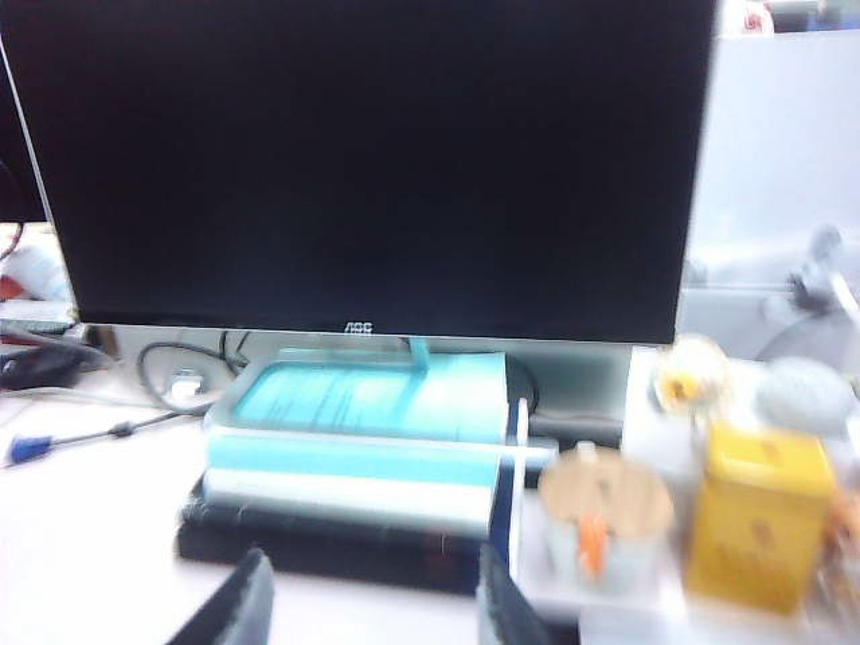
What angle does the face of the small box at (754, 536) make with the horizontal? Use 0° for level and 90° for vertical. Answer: 88 deg
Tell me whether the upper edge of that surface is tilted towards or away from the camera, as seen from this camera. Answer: Towards the camera
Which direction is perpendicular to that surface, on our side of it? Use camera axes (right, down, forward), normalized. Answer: (-0.38, 0.37, -0.85)
